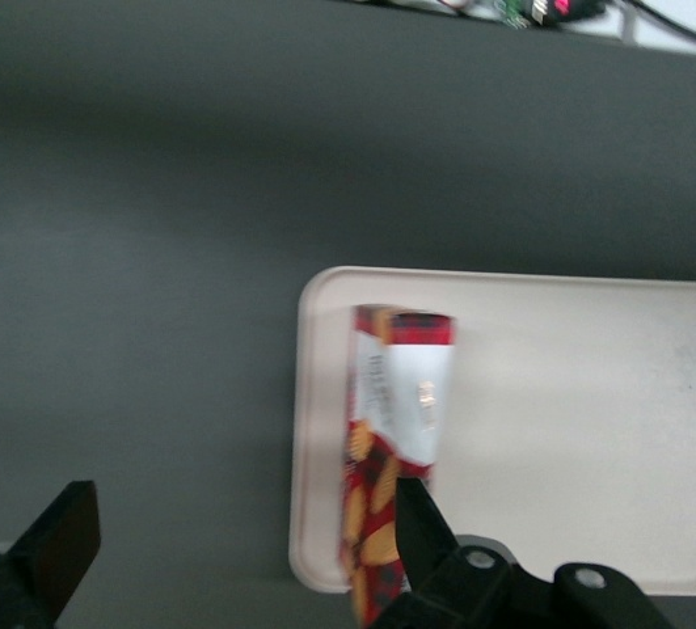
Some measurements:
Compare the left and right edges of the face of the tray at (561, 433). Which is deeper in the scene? right
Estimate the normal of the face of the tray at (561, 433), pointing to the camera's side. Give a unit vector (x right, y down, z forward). (0.18, 0.05, -0.98)
